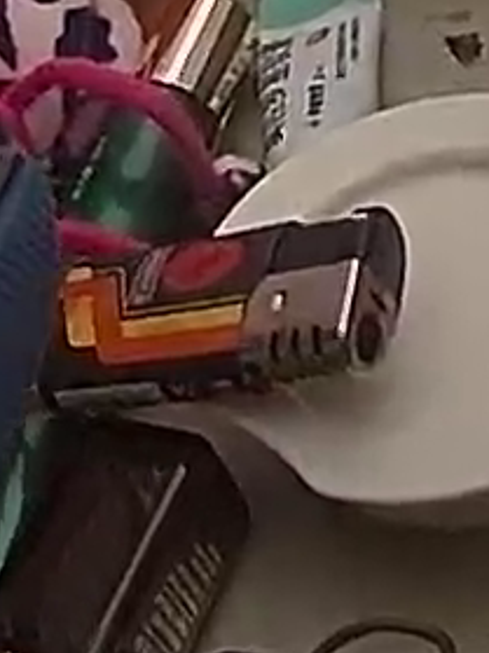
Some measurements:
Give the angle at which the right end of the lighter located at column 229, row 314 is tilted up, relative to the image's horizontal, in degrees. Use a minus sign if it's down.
8

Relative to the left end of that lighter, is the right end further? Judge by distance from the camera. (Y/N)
N

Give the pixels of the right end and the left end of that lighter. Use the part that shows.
column 414, row 285 and column 44, row 338

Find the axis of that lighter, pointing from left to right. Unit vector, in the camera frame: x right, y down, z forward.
x=0.87, y=-0.13, z=-0.48

